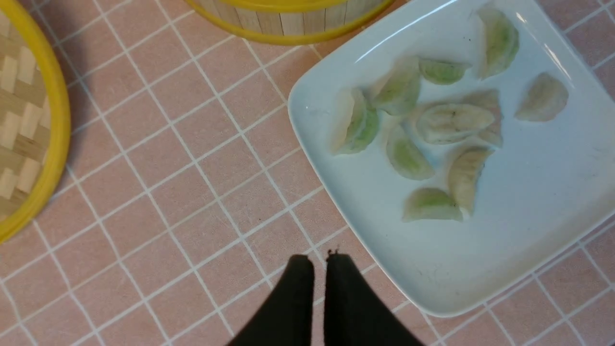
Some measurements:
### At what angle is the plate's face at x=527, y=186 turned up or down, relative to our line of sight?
6° up

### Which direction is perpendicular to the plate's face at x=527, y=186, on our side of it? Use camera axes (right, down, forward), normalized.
(-0.01, -0.12, -0.99)

